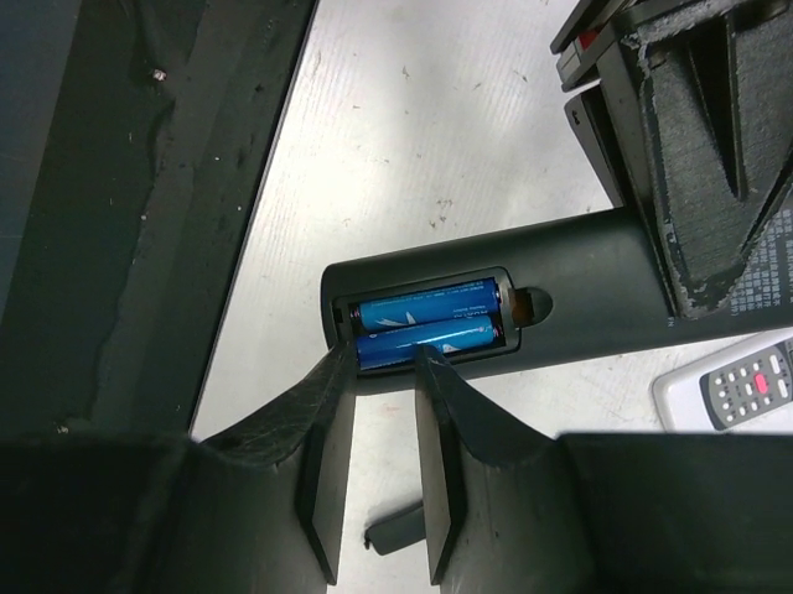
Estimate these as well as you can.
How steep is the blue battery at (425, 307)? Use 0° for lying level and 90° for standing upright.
11 degrees

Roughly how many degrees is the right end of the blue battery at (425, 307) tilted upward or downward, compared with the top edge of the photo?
10 degrees upward

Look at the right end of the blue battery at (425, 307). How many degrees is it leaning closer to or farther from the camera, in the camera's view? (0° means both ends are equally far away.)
5 degrees closer to the camera

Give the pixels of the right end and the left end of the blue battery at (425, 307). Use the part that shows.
(499, 295) and (353, 319)

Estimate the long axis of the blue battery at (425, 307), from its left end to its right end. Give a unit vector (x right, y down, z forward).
[0.97, -0.17, -0.15]

